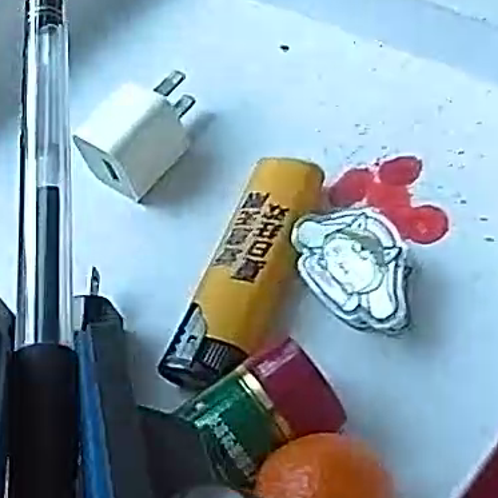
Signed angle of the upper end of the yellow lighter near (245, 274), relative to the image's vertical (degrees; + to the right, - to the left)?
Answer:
21
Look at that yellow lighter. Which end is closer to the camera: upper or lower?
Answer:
lower
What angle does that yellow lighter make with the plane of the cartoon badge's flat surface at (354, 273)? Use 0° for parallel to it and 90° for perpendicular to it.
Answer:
10 degrees
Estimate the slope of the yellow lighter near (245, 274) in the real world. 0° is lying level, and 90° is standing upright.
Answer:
1 degree
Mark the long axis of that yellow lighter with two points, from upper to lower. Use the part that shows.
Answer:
(289, 153) and (198, 394)
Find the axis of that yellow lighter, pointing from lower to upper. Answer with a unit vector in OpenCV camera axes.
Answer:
[0.31, -0.82, 0.48]
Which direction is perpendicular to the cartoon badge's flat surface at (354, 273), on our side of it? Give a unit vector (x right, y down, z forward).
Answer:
[-0.42, -0.41, -0.81]
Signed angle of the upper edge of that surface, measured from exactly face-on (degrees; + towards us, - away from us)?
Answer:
-24
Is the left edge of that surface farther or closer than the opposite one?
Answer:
farther
